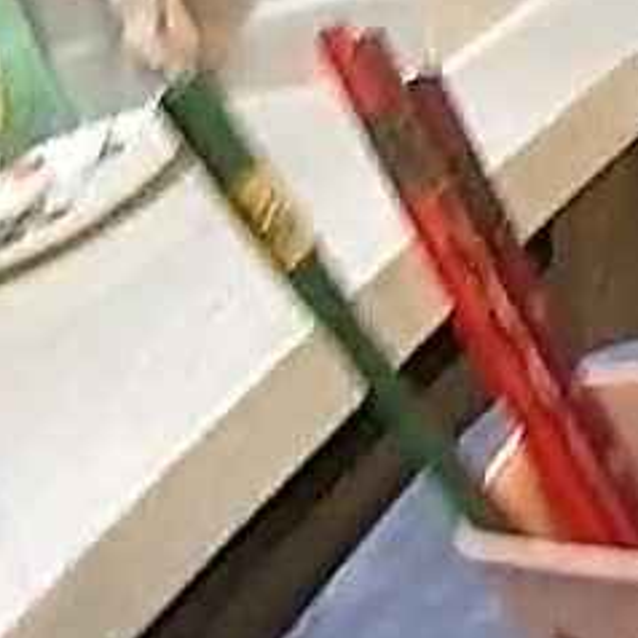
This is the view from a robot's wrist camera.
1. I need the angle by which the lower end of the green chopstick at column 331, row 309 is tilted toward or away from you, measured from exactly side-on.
away from me by 18 deg
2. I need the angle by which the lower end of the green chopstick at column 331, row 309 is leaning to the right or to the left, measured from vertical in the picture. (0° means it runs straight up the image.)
to the right by 35 deg
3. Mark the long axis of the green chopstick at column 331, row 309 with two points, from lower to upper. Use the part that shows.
column 494, row 535 and column 177, row 78
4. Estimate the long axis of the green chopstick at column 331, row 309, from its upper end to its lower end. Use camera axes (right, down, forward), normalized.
(0.56, 0.77, 0.30)
